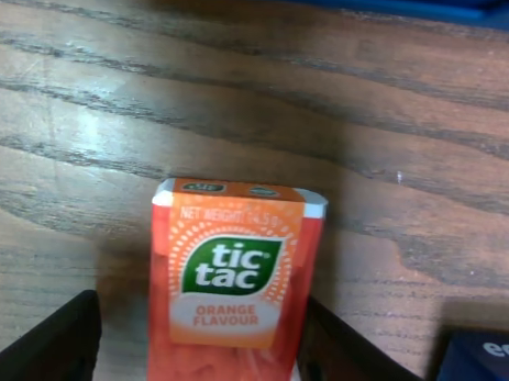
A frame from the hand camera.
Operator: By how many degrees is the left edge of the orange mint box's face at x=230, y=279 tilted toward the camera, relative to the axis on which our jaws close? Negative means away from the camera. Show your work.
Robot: Normal (right, down, forward): x=0.17, y=0.25, z=-0.95
Line between the fingertips: x=0.99, y=0.01, z=0.12
Result: 4
